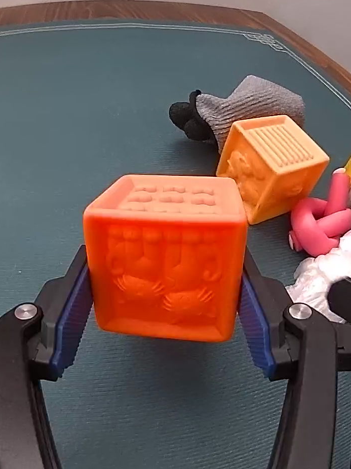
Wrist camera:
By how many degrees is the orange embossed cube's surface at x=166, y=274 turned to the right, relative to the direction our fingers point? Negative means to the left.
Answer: -7
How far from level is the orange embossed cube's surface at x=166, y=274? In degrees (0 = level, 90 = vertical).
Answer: 59°
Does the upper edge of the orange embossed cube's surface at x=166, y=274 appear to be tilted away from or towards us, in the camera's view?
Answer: Towards us
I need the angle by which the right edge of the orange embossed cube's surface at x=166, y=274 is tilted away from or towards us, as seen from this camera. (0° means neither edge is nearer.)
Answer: 7° towards us
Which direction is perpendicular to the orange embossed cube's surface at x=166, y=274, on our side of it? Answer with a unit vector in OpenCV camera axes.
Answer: x=-0.08, y=0.39, z=-0.92
